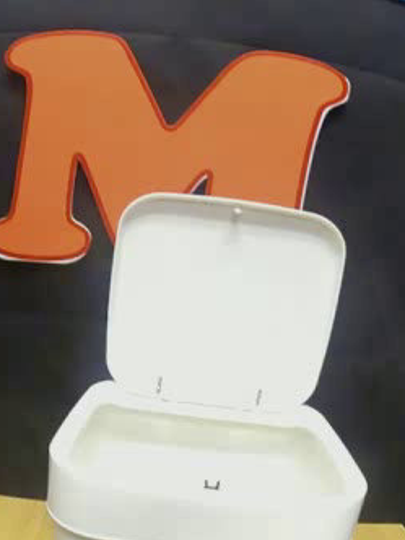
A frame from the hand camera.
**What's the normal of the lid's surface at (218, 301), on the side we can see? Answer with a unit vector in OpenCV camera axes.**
(0.02, 0.10, -1.00)

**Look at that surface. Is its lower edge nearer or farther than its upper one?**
farther

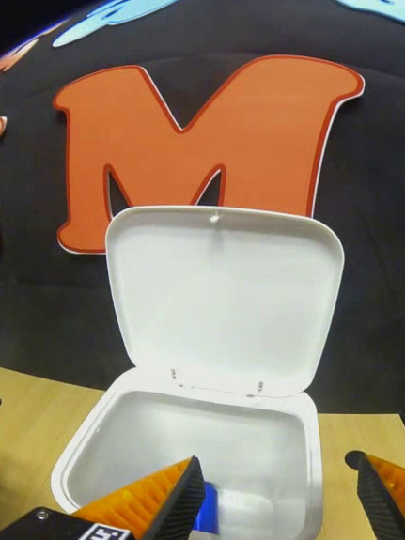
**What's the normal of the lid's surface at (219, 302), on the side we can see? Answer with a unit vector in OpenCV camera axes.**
(-0.27, 0.38, -0.88)

